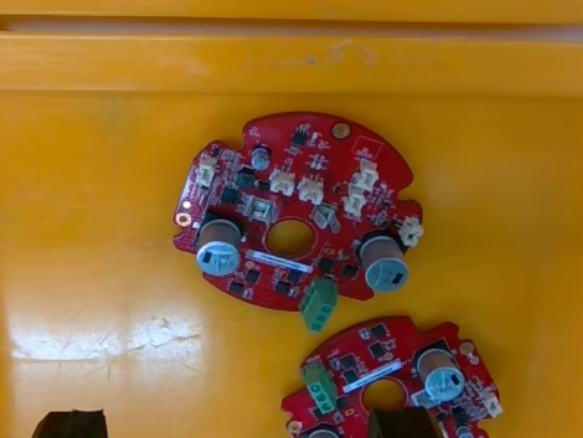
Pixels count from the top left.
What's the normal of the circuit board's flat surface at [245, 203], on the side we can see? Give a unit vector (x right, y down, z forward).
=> [0.06, 0.58, -0.81]
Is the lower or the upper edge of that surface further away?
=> Lower.
